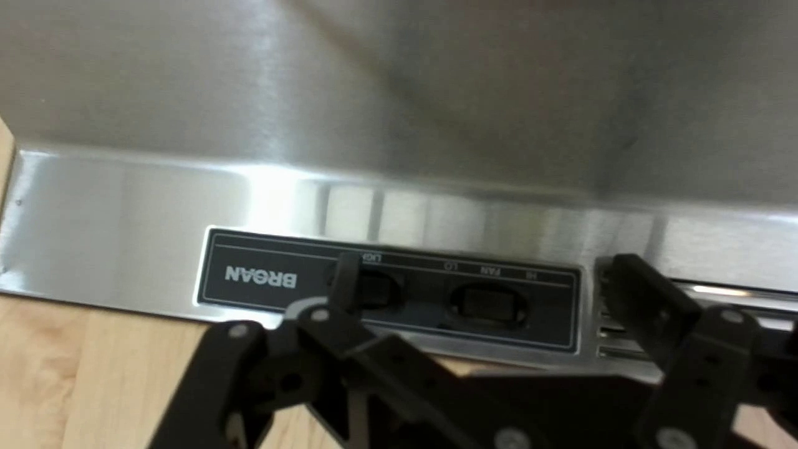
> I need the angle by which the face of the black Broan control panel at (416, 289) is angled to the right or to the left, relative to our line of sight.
6° left.
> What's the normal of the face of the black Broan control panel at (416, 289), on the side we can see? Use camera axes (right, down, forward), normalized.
(-0.14, -0.15, -0.98)
